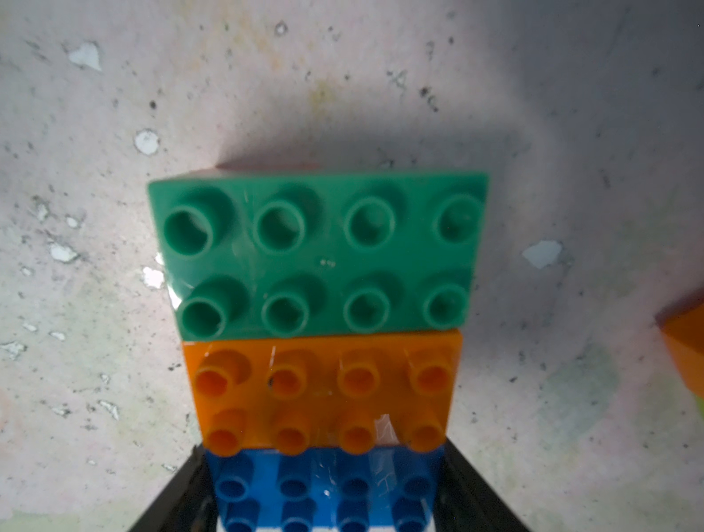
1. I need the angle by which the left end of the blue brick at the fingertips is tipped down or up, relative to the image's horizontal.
down by 1 degree
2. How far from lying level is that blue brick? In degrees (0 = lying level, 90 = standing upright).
1 degree
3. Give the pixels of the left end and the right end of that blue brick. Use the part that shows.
201,489 and 453,486
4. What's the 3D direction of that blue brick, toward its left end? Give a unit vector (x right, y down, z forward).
x=-1.00, y=0.02, z=-0.10
